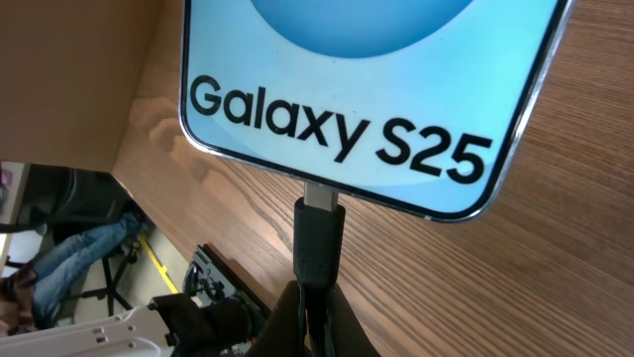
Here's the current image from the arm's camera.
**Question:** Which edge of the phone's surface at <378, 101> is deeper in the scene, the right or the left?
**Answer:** left

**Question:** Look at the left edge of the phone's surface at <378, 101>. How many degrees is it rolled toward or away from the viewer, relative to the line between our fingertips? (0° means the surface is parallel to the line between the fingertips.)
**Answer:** away by 20 deg

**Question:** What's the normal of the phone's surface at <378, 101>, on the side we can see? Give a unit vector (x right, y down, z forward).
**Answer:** x=-0.33, y=0.19, z=-0.92

